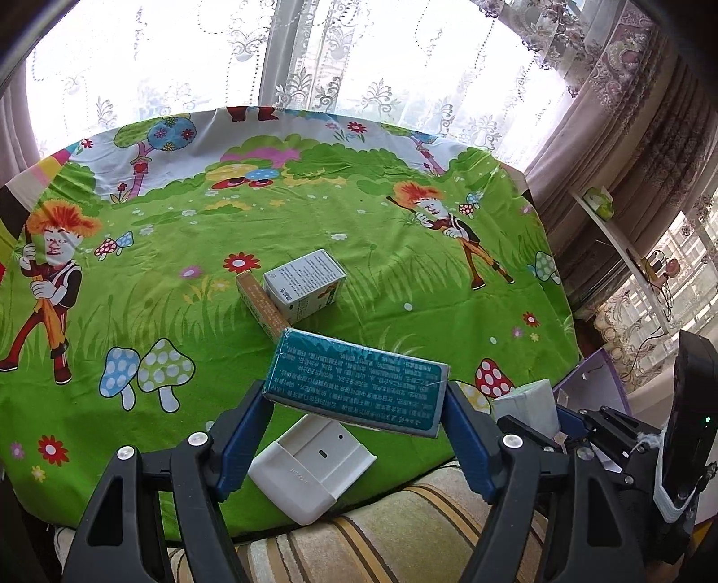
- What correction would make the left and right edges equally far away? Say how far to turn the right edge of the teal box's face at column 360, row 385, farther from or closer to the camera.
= turn it closer to the camera by 4°
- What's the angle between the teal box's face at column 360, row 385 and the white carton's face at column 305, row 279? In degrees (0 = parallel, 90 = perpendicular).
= 17°
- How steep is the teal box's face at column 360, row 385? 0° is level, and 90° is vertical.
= 17°
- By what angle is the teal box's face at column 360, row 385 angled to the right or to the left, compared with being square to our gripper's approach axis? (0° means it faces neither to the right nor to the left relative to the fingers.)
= to the right by 3°
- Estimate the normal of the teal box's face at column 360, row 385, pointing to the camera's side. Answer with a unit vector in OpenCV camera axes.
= (0.07, -0.44, -0.90)
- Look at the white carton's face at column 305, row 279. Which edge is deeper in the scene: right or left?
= the right edge
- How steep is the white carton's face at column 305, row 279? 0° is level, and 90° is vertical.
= 2°
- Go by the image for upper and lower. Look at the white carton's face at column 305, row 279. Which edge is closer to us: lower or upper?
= the lower edge
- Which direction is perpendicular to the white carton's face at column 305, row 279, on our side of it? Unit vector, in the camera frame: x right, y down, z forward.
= (0.28, -0.59, -0.75)
